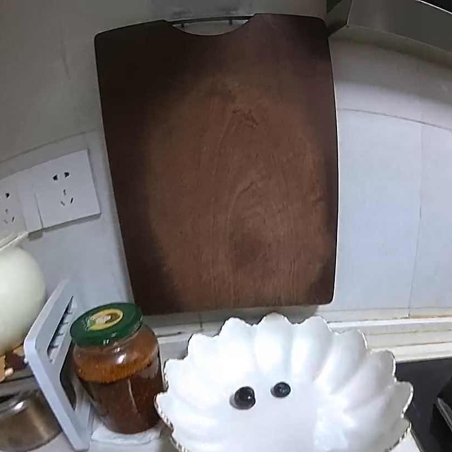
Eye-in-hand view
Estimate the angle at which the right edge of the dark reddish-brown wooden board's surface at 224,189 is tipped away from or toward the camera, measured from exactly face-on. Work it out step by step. Normal (right, down, forward): (0.04, 0.21, -0.98)
Result: Away by 2 degrees.
